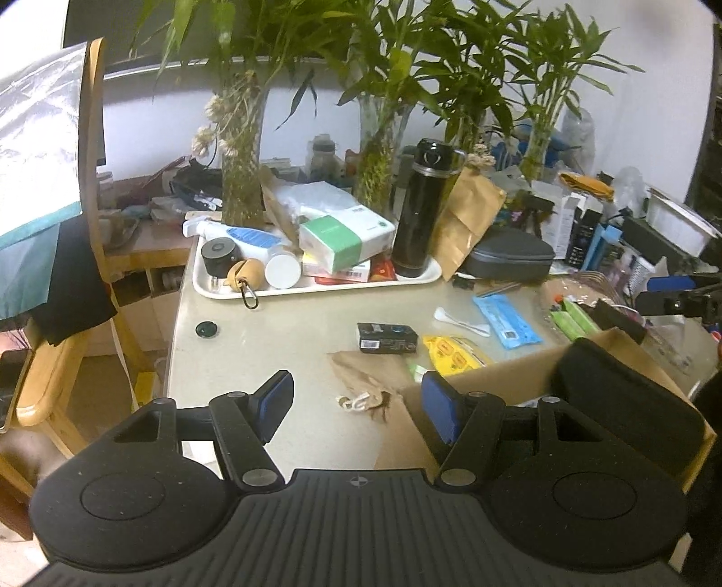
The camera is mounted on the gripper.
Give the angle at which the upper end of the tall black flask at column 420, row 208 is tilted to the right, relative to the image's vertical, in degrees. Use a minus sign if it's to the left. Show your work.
Ends: upper column 435, row 140; lower column 404, row 276
Result: 13
